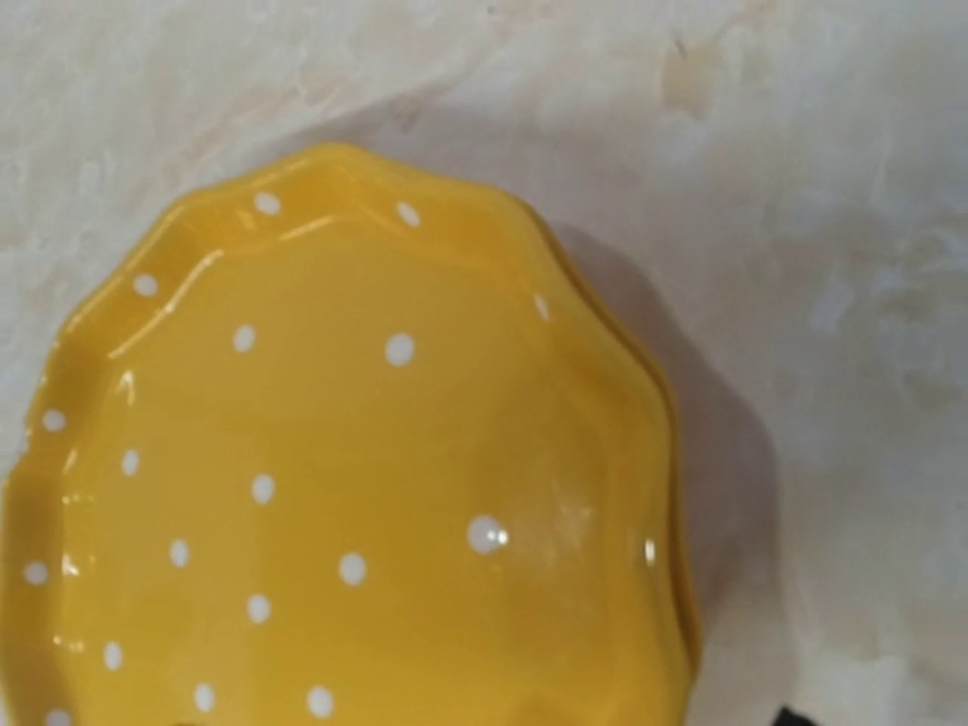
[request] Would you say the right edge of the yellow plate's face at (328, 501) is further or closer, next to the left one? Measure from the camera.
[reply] Closer
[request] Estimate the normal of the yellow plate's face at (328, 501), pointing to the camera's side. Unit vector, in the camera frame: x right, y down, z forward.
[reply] [-0.43, -0.21, -0.88]
